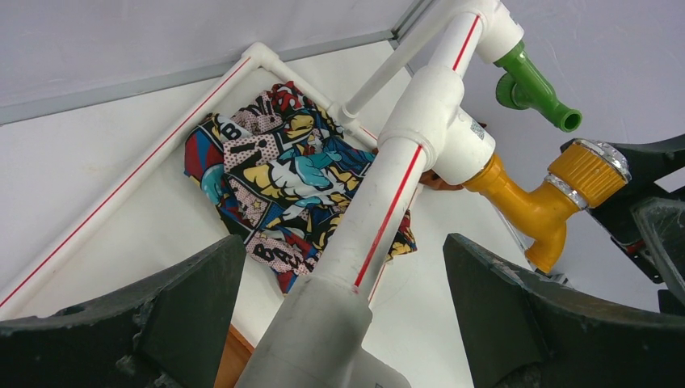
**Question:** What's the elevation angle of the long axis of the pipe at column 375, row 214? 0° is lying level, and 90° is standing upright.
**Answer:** 3 degrees

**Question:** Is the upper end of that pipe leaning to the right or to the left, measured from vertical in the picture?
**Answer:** To the right

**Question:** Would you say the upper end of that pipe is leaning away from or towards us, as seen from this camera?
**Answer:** Away from us

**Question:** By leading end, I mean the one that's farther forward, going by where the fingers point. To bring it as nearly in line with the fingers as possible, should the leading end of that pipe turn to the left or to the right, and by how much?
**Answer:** Turn it 24 degrees to the left

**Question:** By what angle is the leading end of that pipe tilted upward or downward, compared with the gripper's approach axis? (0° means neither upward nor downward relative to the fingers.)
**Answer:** 0 degrees

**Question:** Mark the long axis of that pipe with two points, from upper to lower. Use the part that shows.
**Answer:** column 410, row 140 and column 340, row 288

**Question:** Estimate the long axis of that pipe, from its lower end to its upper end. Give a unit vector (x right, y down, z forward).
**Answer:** [0.41, -0.71, 0.58]

